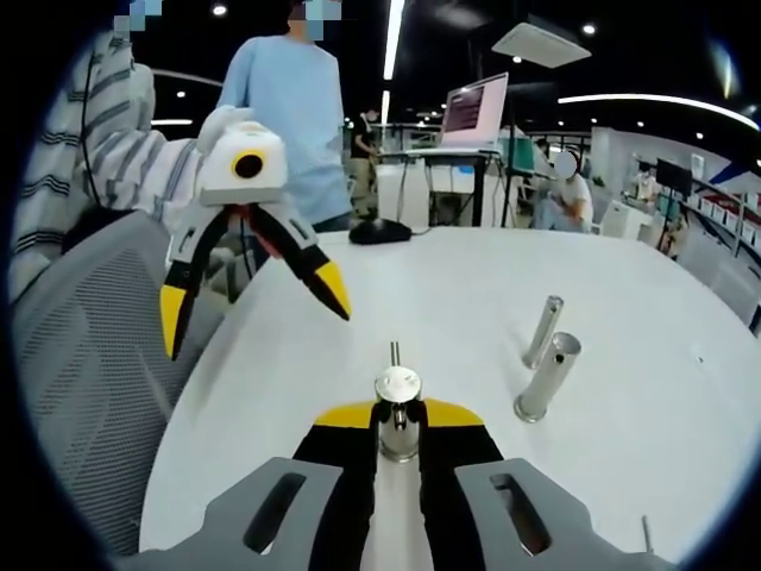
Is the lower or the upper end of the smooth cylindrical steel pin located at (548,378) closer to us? upper
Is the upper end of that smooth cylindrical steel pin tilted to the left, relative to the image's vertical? nope
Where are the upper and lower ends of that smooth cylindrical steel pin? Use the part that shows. (570,335) and (522,420)
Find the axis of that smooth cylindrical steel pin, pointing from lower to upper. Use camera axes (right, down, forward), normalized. [-0.03, -0.88, -0.48]
